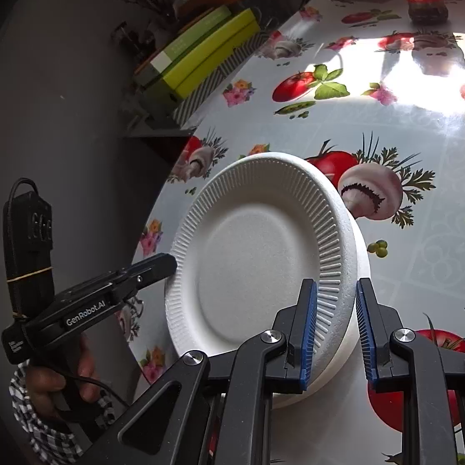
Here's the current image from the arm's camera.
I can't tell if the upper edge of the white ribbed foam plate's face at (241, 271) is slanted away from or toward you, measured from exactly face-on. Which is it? away from me
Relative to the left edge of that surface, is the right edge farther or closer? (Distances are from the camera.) closer
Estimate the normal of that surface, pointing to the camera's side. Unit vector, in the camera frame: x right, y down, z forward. (-0.64, -0.30, -0.70)
